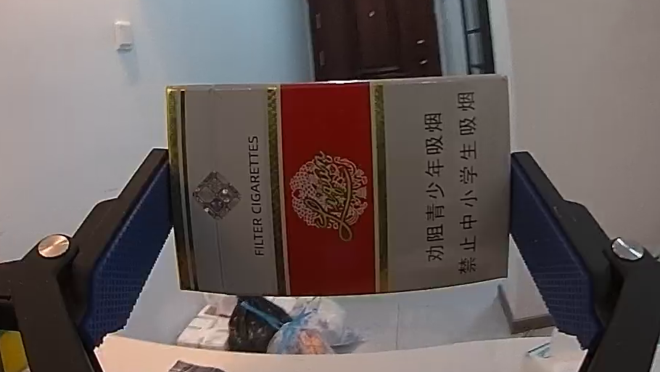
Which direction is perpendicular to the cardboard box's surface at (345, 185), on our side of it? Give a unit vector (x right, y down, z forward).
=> [-0.02, 0.17, -0.99]
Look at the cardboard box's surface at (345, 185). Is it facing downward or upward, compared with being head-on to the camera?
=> down
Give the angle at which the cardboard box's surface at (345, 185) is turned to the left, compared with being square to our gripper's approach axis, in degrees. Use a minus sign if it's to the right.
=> 1
